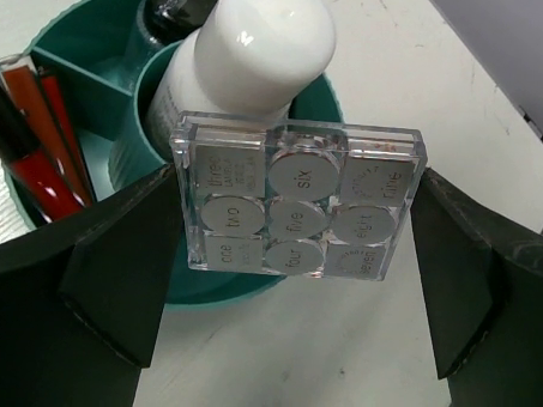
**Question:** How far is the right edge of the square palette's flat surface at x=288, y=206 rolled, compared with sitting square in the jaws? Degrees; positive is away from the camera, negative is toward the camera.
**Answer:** -2

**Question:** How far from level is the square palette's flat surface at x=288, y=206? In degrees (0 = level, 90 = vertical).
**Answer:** 63°

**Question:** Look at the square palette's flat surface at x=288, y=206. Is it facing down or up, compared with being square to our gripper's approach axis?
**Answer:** up

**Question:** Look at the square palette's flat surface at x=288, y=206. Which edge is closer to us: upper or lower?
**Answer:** the upper edge

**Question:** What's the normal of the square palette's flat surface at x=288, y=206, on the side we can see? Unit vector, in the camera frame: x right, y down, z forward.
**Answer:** x=-0.10, y=0.72, z=-0.69

